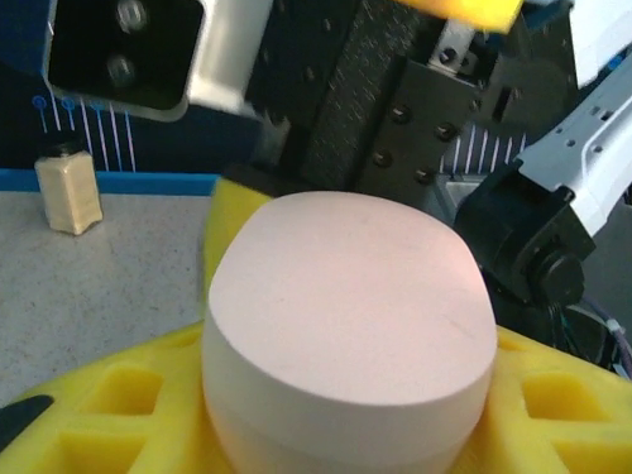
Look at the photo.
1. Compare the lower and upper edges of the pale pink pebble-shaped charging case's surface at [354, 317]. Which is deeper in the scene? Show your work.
Normal (right, down, forward): x=0.11, y=-0.81, z=-0.57
Result: upper
